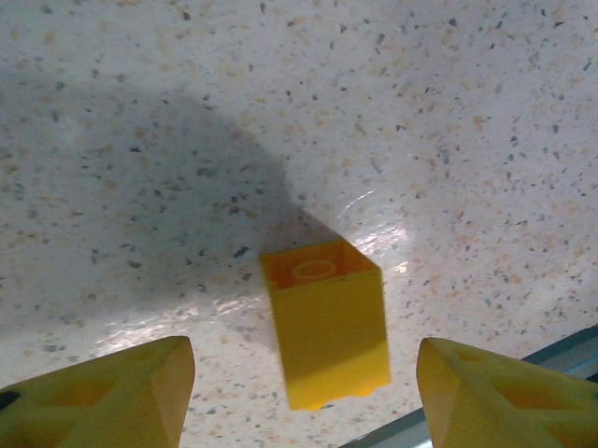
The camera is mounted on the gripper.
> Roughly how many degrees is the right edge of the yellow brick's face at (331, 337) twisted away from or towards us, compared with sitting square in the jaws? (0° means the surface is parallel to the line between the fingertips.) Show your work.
Normal (right, down, forward): [0.22, 0.25, -0.94]
Line between the fingertips: [1.00, 0.00, -0.02]
Result: Away by 14°.
